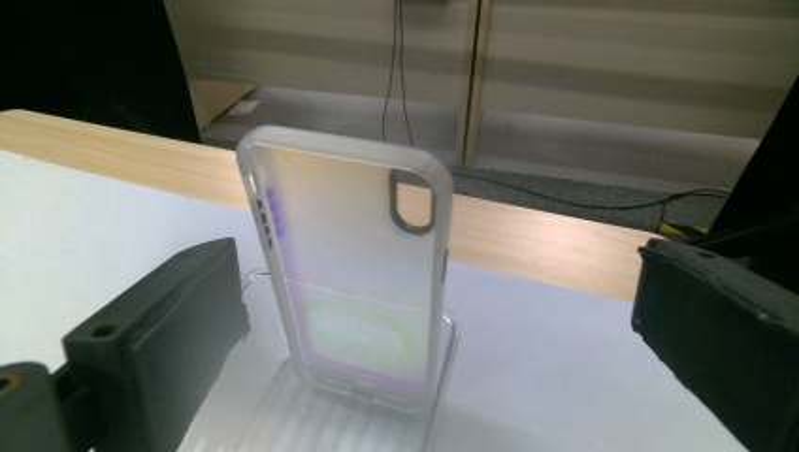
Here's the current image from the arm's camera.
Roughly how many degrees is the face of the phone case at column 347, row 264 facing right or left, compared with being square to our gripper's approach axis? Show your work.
Normal (right, down, forward): x=-0.24, y=0.65, z=-0.73
Fingers: x=-0.01, y=-0.31, z=0.95
Result: 15° left

